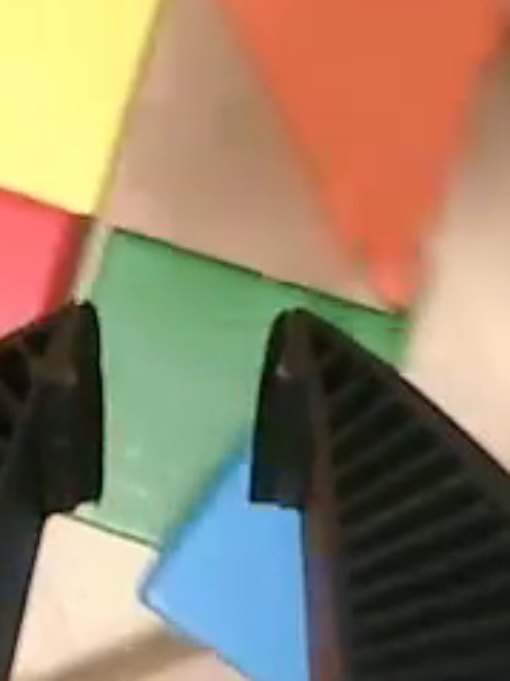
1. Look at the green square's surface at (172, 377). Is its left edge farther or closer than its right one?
Farther.
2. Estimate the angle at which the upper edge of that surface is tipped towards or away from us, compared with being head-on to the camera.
20 degrees towards.
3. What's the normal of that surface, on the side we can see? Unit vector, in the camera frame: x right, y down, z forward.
[-0.10, 0.31, -0.94]
